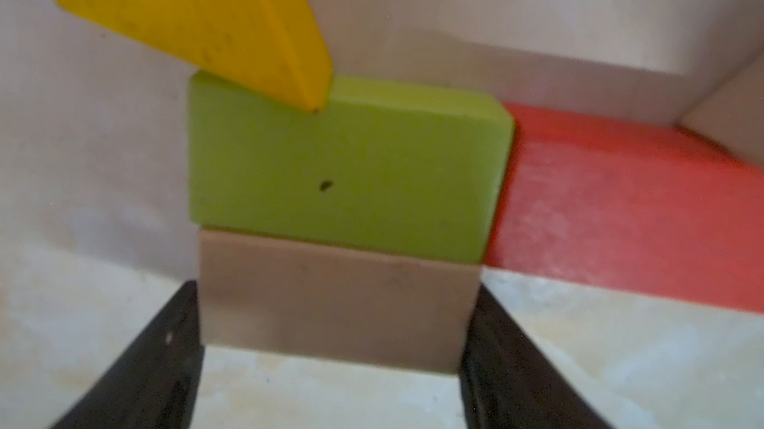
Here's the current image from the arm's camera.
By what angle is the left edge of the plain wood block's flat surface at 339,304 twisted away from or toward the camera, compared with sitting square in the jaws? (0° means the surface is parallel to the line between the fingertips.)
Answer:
away by 4°
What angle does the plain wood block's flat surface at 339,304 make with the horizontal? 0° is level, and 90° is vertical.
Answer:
2°
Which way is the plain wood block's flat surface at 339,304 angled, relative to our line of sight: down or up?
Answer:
down
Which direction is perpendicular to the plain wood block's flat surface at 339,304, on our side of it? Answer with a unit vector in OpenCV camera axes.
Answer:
[0.05, 0.58, -0.81]
